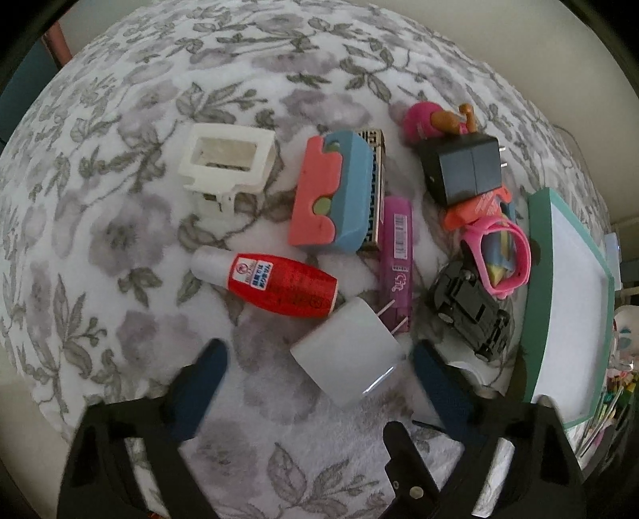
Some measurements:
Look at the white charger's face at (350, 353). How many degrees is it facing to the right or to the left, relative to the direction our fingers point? to the right by 5 degrees
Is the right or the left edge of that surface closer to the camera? the left edge
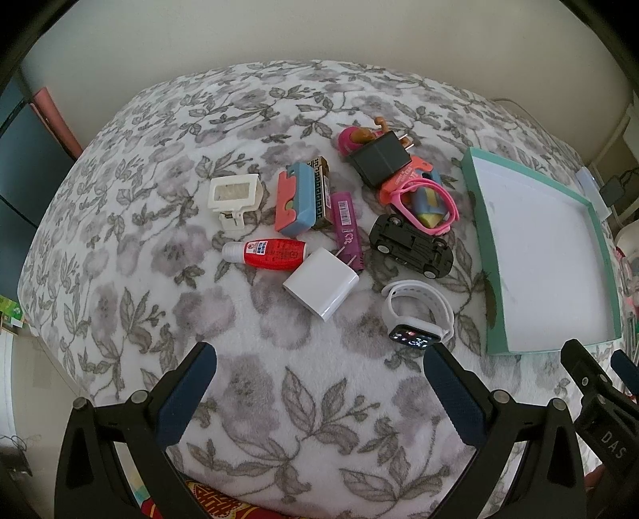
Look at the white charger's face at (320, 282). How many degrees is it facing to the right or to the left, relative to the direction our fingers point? to the left by 7 degrees
